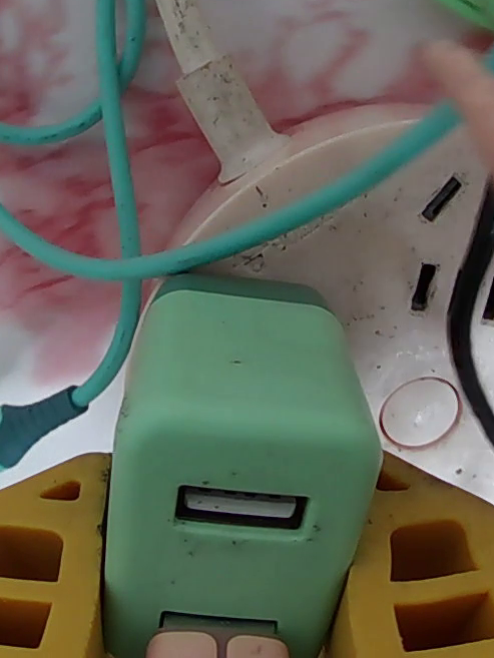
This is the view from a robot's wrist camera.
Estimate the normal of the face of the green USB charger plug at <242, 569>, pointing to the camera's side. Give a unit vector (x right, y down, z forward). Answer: (0.01, 0.33, -0.94)
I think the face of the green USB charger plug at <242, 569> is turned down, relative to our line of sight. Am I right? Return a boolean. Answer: True
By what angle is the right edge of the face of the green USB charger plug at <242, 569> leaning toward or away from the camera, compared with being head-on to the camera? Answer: 1 degree away
